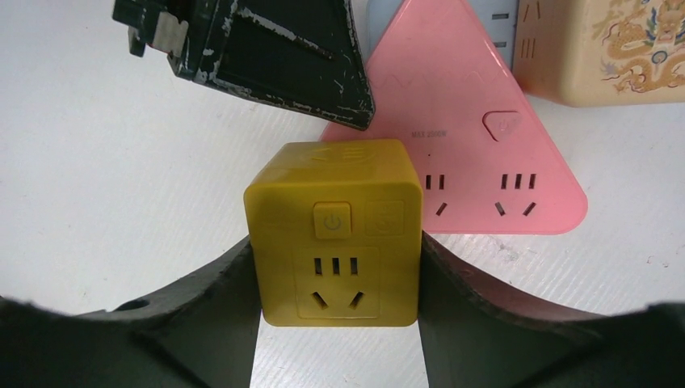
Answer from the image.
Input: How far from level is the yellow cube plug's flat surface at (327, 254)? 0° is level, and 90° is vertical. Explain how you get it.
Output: Normal (right, down, forward): x=-0.05, y=0.36, z=-0.93
Up: x=-0.15, y=0.10, z=-0.98
Result: 16 deg
